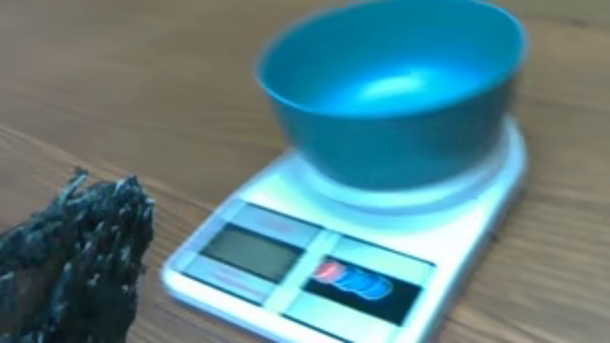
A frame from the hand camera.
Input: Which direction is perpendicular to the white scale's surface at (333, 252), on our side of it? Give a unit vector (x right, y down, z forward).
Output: (-0.23, -0.74, -0.63)
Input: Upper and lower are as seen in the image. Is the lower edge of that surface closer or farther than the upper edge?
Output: Closer
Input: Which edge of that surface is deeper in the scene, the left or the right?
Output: The left edge
